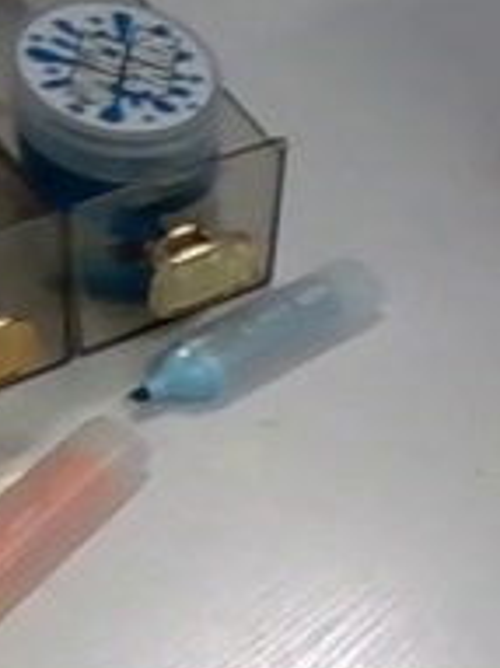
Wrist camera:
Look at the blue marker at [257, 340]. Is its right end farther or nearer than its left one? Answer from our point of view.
Farther
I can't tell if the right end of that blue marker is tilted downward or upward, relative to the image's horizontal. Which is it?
Up
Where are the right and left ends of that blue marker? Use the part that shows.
[378, 279] and [135, 403]
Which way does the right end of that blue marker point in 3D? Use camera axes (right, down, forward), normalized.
x=0.76, y=-0.41, z=0.50
